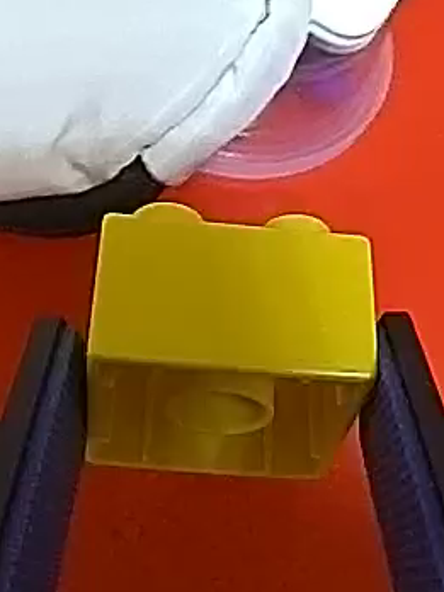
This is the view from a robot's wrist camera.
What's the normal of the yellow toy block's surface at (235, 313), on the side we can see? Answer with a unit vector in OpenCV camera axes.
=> (0.13, -0.43, -0.90)
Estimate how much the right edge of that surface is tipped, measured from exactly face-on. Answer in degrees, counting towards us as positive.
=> -9
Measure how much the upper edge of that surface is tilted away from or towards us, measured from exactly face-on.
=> 24 deg away from us
